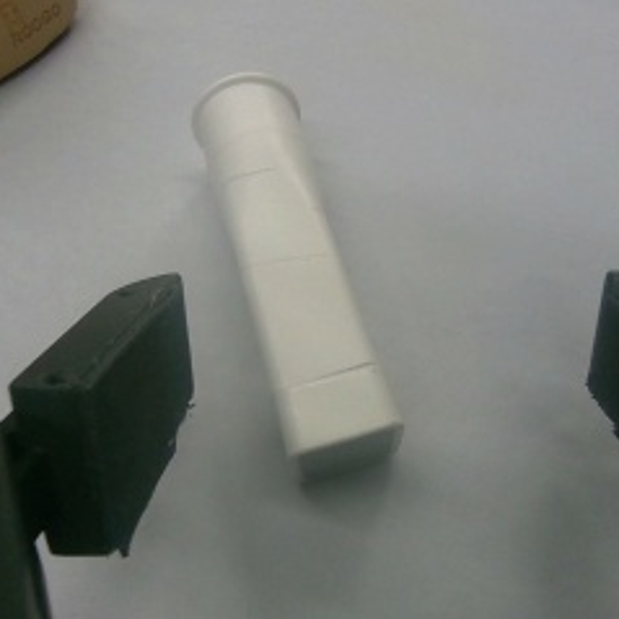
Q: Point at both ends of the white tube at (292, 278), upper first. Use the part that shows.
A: (228, 77) and (352, 469)
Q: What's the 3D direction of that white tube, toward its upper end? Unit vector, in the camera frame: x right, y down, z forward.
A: x=-0.27, y=-0.85, z=0.46
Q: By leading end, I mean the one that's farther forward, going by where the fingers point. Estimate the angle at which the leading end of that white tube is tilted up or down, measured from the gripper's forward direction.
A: up by 45 deg
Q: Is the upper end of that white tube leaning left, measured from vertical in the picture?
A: yes
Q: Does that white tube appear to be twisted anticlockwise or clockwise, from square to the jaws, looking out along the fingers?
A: anticlockwise
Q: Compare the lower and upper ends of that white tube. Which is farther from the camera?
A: upper
